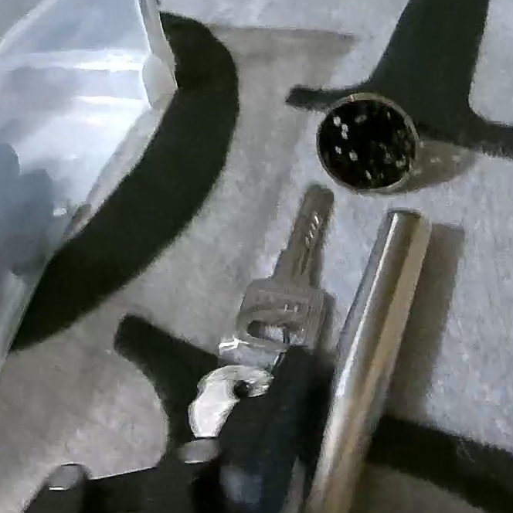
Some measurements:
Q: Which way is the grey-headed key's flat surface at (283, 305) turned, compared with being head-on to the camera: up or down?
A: up
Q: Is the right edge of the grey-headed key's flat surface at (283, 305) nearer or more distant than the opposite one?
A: nearer
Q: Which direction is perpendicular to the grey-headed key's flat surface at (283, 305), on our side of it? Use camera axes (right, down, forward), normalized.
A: x=-0.21, y=-0.63, z=-0.75
